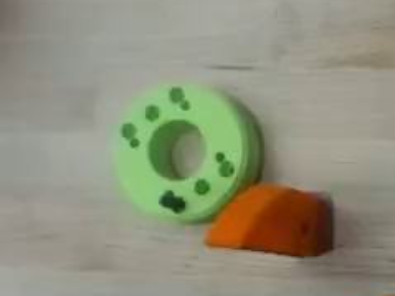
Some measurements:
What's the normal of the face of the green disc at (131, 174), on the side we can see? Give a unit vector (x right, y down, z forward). [-0.54, -0.20, -0.82]
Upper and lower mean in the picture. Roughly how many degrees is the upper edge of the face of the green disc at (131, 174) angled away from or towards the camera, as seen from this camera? 11° away from the camera.
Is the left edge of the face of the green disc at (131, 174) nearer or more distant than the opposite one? More distant.
